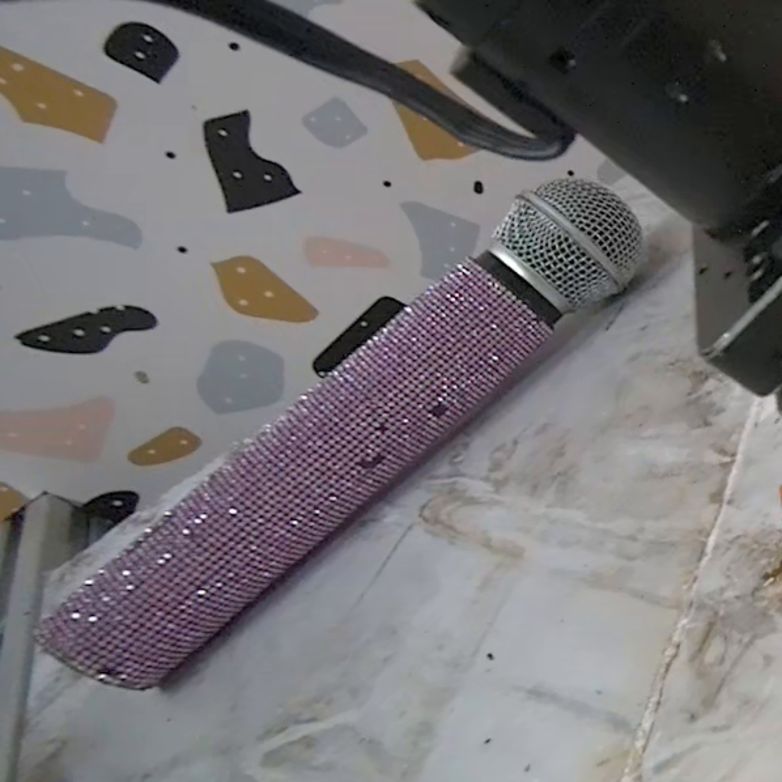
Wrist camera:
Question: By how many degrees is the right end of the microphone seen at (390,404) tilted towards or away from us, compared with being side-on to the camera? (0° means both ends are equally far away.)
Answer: 6 degrees towards

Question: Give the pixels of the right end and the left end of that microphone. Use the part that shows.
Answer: (617,196) and (90,675)

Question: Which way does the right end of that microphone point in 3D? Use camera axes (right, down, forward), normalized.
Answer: [0.65, -0.75, -0.10]

